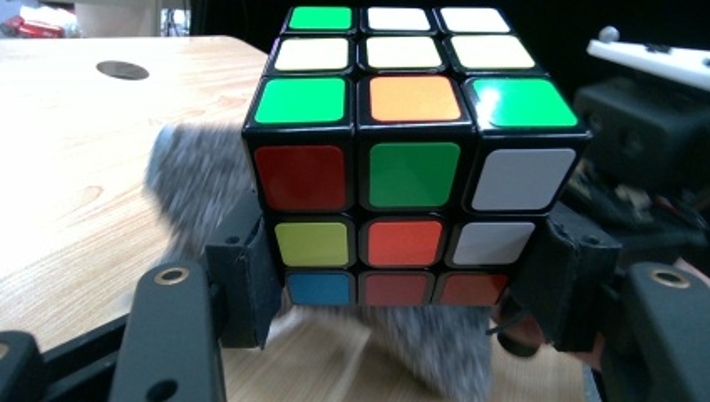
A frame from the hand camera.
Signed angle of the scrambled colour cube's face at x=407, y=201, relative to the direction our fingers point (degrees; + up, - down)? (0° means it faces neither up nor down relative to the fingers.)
-26
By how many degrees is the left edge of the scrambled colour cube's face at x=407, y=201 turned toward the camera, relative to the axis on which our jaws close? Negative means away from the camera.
-1
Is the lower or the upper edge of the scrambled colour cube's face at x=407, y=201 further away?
Lower.
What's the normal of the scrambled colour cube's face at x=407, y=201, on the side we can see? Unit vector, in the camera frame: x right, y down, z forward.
[-0.02, 0.68, -0.73]
